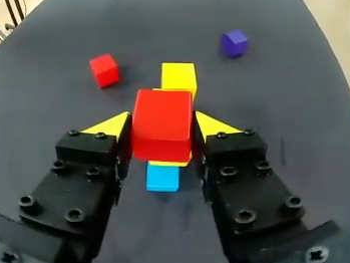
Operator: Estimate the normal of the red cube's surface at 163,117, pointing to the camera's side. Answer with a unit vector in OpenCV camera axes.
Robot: [-0.02, -0.48, -0.88]
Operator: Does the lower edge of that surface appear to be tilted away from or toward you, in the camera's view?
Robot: Toward
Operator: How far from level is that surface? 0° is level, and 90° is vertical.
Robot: 7 deg
